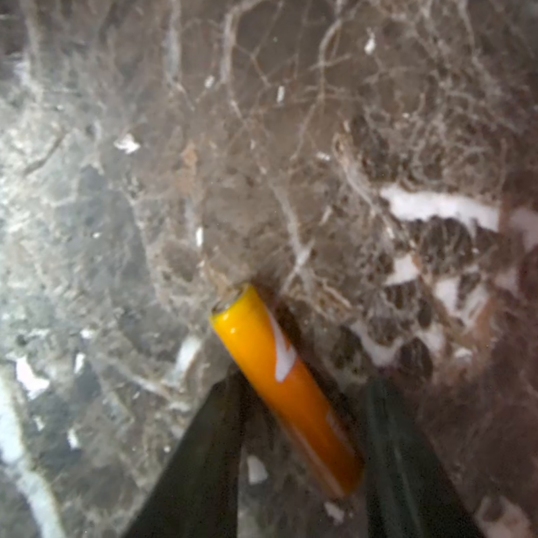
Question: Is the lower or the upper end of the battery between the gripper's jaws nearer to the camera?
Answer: the upper end

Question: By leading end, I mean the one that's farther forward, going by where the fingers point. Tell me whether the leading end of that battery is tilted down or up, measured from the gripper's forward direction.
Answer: up

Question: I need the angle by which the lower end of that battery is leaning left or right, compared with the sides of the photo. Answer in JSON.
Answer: {"direction": "right", "degrees": 34}

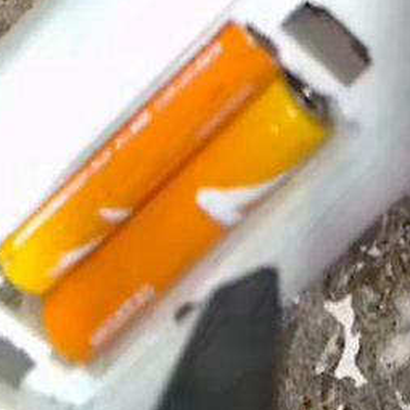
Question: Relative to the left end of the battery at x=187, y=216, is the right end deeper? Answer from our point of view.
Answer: no

